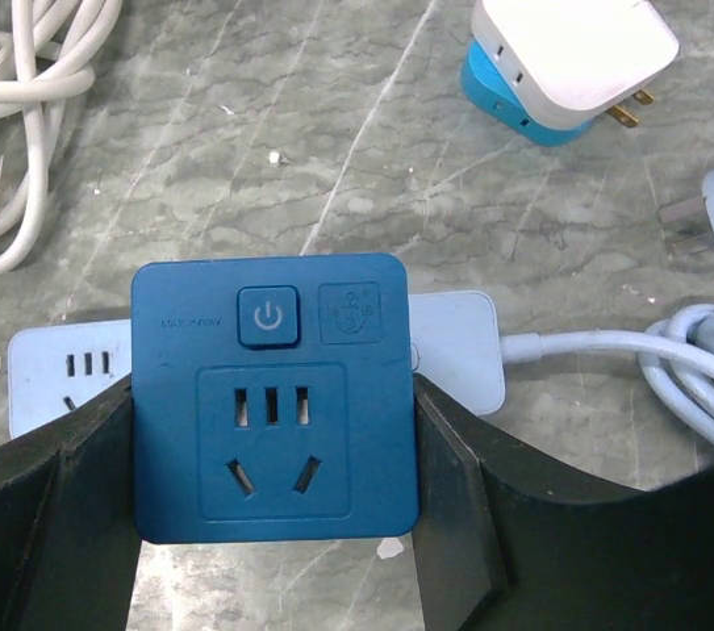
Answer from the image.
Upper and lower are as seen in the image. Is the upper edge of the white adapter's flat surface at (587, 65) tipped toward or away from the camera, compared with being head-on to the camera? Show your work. Normal (right, down, forward): (0.07, -0.08, -0.99)
Result: away
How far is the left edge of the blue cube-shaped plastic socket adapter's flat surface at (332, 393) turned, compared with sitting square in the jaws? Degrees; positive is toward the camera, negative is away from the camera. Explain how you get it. Normal (right, down, forward): (0.08, -0.09, -0.99)
Line between the fingertips: (1.00, 0.00, 0.08)
Result: 0
